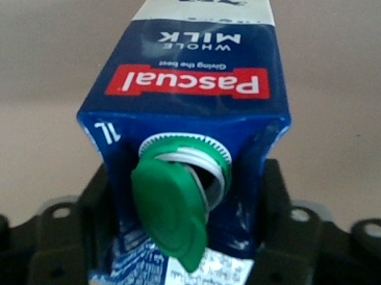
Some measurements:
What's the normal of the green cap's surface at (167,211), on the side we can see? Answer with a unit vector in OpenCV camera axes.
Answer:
x=-0.49, y=0.44, z=-0.75
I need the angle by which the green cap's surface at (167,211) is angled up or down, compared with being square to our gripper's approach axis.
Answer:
down by 10 degrees
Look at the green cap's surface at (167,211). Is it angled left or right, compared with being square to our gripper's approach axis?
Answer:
left
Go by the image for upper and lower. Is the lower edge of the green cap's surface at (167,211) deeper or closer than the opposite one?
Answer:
deeper
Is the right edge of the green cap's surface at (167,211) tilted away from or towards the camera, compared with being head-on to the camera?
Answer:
towards
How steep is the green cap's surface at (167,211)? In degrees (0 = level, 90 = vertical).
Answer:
31 degrees
